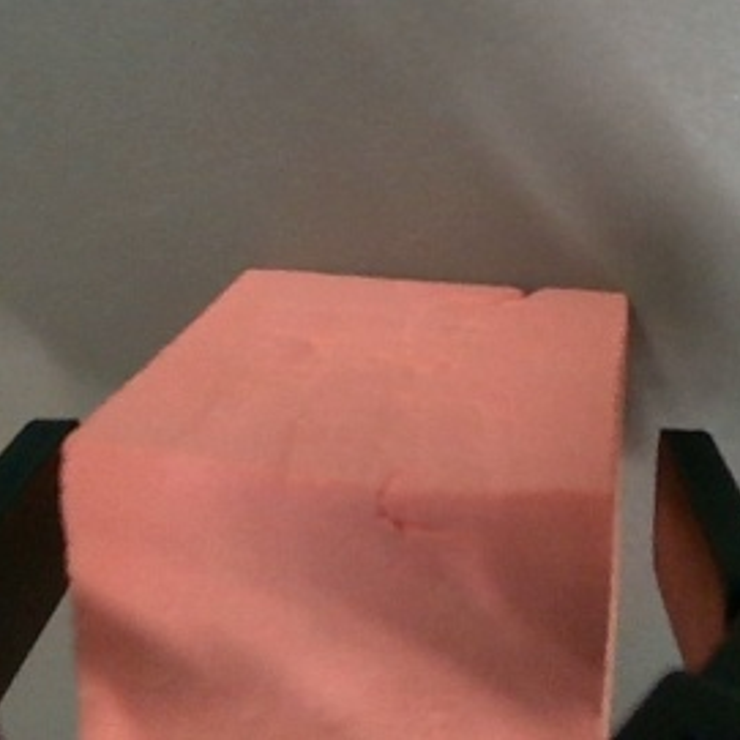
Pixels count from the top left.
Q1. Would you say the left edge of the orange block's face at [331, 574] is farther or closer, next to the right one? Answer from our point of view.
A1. Farther.

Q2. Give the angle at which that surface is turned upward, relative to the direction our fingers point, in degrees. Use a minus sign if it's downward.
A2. -3

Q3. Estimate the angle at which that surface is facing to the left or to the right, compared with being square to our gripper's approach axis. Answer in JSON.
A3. {"direction": "left", "degrees": 9}

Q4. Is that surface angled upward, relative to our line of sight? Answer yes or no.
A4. No.

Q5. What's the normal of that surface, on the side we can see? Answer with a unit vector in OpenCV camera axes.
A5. [-0.21, 0.38, -0.90]

